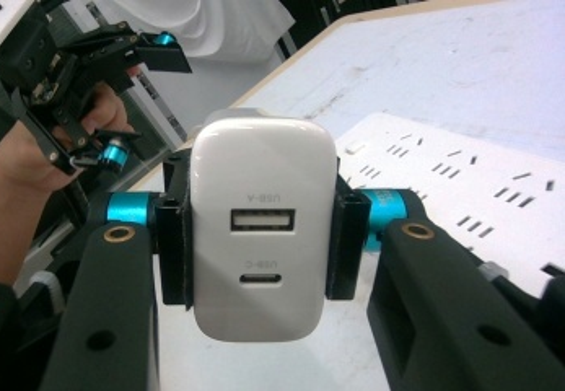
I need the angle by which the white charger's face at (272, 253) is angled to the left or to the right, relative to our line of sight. To the right by 7 deg
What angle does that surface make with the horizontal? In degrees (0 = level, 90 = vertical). 71 deg
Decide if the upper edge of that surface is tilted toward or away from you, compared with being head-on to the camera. Toward me
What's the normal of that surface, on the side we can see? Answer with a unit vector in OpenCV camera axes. (0.14, 0.24, -0.96)
